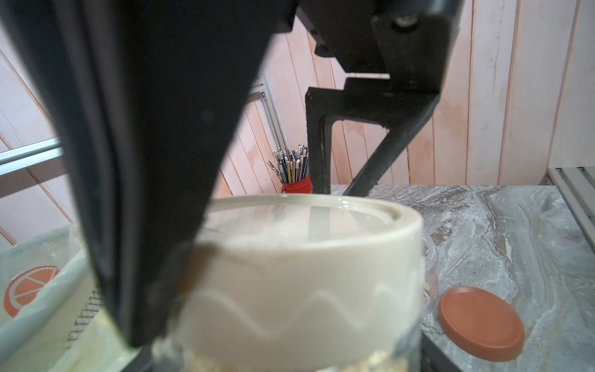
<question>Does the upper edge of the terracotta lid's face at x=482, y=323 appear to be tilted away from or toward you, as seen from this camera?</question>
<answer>away from me</answer>
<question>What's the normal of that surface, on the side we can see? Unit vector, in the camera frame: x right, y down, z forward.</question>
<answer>[-0.33, -0.85, -0.40]</answer>
